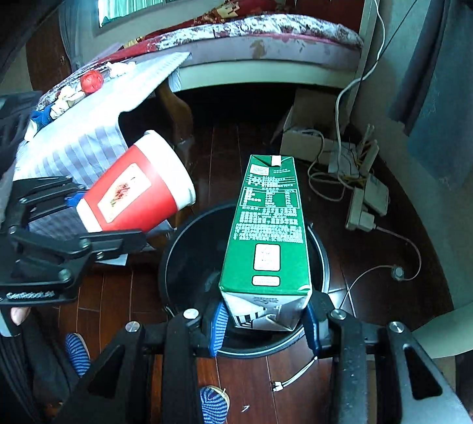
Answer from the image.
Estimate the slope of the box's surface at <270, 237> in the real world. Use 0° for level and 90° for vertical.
14 deg

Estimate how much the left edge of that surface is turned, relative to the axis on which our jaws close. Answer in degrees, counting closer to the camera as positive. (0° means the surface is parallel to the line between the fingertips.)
2

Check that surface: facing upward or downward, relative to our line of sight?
up

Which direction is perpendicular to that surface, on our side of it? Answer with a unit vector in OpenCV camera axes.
[-0.05, -0.77, -0.63]

